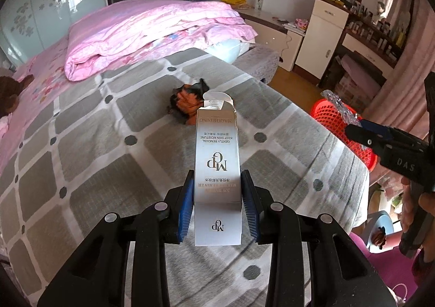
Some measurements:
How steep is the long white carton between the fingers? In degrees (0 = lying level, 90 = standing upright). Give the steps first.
Ends: lower (218, 246); upper (216, 91)
Axis, upper to lower (right, down, forward): [0.01, 0.92, -0.40]
Up: [0.08, -0.49, -0.87]
Result: 6 degrees

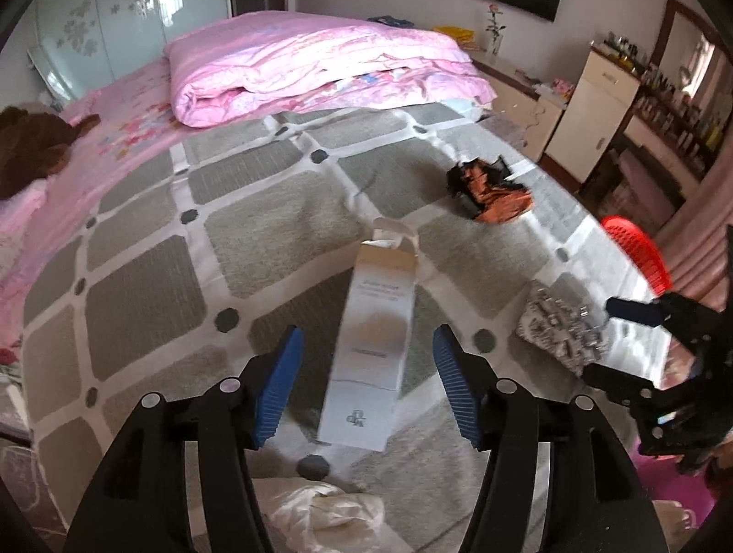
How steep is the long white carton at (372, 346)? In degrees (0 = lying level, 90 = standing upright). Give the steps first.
Ends: upper (392, 241); lower (349, 449)
Axis, lower to upper (right, down, forward): [0.20, -0.86, 0.46]
Up: [0.09, -0.50, -0.86]
Result: 3 degrees

